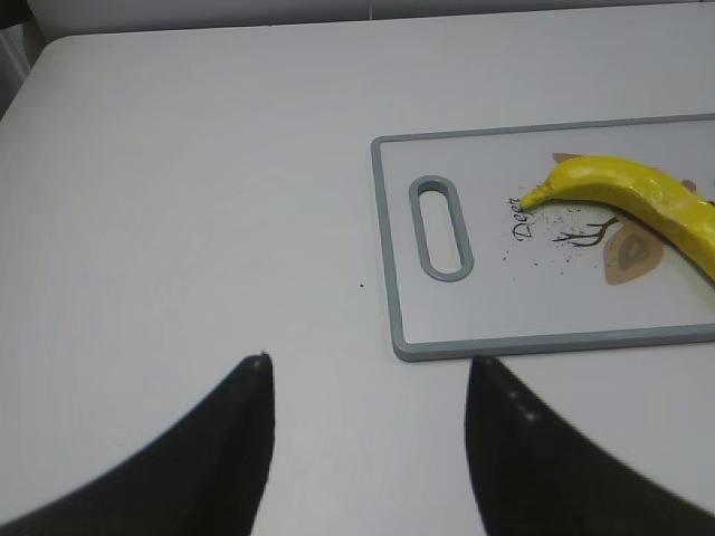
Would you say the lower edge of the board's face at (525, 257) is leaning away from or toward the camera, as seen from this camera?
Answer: Toward the camera
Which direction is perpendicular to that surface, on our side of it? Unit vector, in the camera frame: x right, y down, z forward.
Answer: (-0.04, -0.60, -0.80)
